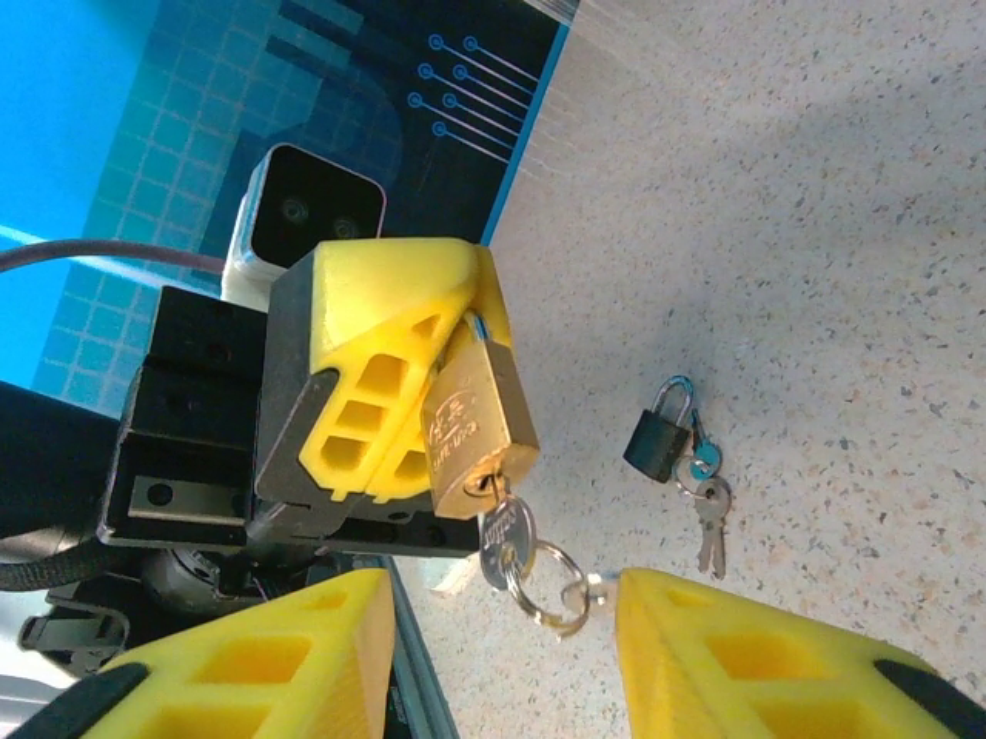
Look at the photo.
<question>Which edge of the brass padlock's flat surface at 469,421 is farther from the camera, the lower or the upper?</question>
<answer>The upper edge</answer>
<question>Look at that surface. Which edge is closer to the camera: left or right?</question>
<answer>The right edge</answer>
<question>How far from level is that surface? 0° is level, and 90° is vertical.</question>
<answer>16 deg</answer>
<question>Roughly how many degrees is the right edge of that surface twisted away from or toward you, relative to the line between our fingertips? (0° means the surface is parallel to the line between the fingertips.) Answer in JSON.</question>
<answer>{"direction": "toward", "degrees": 47}</answer>
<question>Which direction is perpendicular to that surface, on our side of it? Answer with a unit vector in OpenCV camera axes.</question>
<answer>x=-0.75, y=-0.33, z=-0.58</answer>
